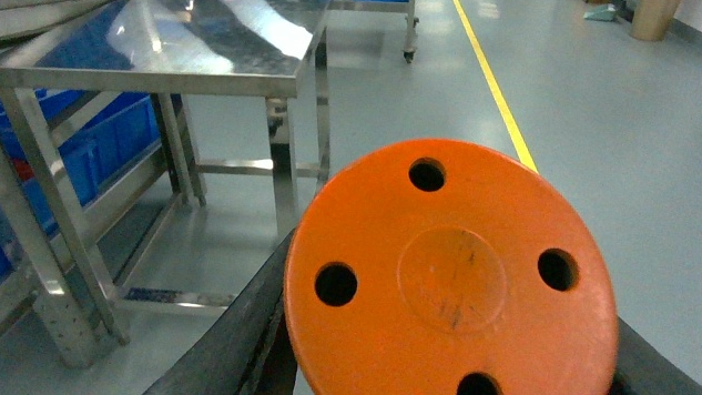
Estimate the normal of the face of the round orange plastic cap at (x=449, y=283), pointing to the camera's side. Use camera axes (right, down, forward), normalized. x=-0.04, y=-0.15, z=-0.99
